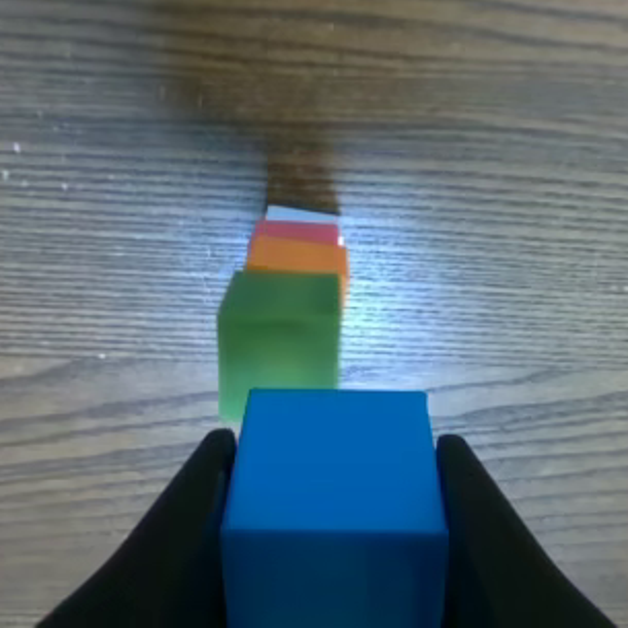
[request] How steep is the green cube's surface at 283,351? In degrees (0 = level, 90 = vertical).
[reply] 6 degrees.
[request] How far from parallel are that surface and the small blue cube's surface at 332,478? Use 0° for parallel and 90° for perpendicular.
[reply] 75 degrees.
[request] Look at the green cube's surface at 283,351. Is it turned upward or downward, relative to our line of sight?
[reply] Down.
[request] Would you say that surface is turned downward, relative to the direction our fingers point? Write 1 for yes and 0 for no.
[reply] 0
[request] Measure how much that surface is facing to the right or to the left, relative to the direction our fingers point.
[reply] 4 degrees right.
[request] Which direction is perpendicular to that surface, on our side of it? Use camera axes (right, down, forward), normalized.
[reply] (0.02, 0.27, -0.96)
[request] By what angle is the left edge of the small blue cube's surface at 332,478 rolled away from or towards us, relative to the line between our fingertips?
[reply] 0 degrees.
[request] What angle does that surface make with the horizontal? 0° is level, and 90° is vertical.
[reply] 81 degrees.
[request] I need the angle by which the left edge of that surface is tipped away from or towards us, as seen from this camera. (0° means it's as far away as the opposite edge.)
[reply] 1 degree towards.
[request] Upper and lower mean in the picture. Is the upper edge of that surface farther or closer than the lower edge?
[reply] Farther.
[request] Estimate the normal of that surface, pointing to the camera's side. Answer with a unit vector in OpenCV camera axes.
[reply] (0.00, -0.86, -0.51)
